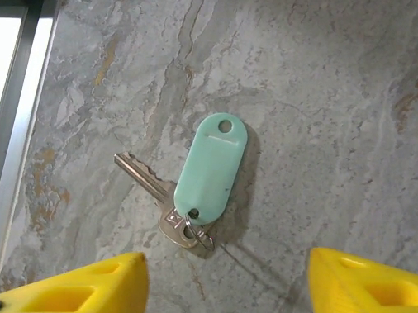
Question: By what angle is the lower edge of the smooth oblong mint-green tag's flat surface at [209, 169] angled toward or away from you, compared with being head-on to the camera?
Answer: Toward by 14°

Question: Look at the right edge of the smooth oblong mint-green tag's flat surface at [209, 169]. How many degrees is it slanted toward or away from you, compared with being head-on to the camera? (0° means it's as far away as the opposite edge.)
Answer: Toward by 4°

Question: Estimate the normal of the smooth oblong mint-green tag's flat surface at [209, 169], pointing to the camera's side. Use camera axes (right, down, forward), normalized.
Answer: x=-0.07, y=-0.27, z=-0.96

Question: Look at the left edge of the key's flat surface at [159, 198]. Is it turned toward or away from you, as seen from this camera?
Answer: Away

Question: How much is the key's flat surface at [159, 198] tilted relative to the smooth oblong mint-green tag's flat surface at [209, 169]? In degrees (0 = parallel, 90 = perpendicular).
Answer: 6°

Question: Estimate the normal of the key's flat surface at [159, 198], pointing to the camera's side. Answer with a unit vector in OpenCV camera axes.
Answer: x=-0.16, y=-0.23, z=-0.96

